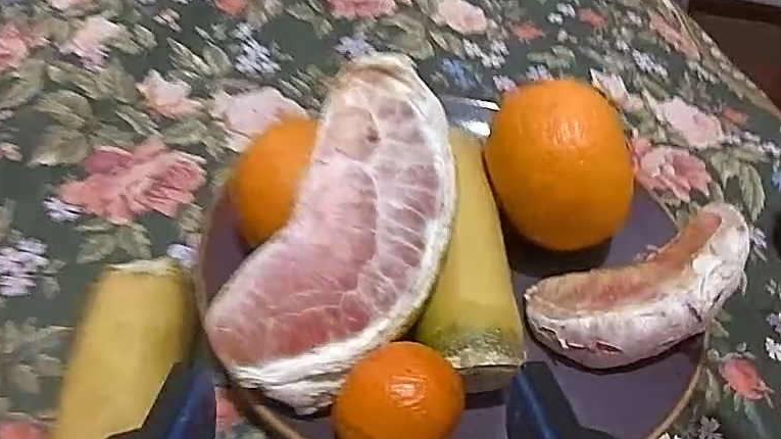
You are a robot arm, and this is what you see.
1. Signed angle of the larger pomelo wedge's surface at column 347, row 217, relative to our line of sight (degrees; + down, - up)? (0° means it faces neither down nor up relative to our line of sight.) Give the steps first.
Normal (right, down, forward): [0.25, -0.32, -0.91]
Result: -19
